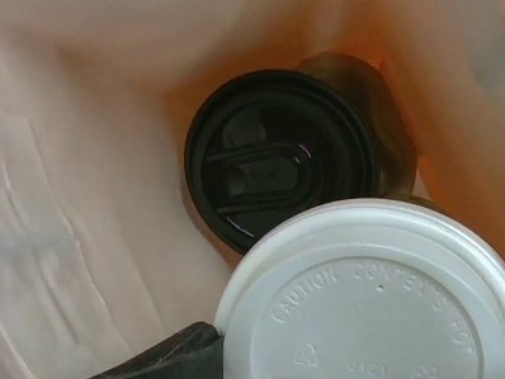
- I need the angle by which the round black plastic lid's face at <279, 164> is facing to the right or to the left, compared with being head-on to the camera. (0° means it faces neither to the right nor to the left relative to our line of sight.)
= 12 degrees to the left
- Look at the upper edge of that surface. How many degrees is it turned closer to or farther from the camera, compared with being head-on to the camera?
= 2 degrees closer to the camera
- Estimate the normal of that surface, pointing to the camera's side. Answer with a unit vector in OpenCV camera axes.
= (-0.25, 0.08, -0.96)
